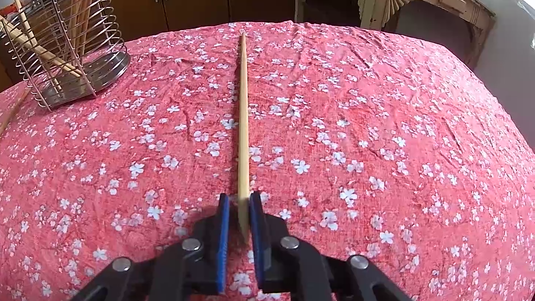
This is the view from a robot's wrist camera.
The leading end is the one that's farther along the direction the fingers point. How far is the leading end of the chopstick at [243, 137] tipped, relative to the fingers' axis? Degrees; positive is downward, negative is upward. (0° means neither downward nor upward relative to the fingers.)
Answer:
-35
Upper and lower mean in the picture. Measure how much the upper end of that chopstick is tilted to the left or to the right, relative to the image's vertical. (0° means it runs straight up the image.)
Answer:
0 degrees.
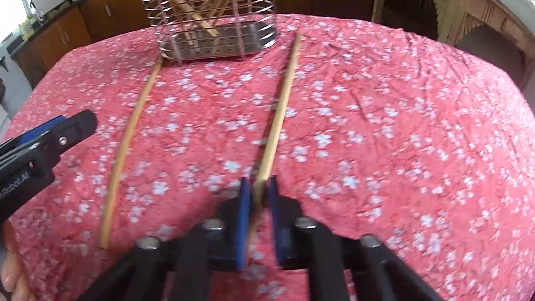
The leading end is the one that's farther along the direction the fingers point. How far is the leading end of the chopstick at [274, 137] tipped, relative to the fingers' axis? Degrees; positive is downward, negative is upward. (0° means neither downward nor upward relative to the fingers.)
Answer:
-38
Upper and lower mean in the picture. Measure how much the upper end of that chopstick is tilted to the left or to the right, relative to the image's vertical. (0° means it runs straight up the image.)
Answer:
To the right by 14 degrees.
